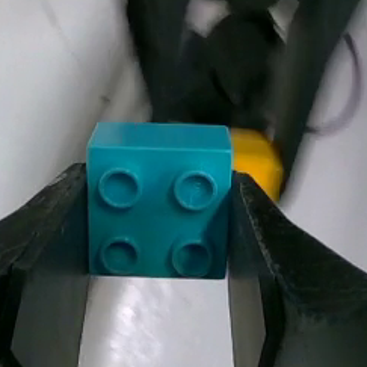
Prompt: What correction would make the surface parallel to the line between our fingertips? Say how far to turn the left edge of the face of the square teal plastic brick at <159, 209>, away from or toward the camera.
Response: turn it away from the camera by 2 deg

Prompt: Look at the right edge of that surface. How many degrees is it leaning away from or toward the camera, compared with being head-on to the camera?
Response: 0 deg

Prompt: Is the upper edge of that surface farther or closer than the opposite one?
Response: closer

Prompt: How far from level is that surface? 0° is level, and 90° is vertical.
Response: 54 deg

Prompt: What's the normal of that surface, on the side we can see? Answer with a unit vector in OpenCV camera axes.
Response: x=0.03, y=0.36, z=-0.93

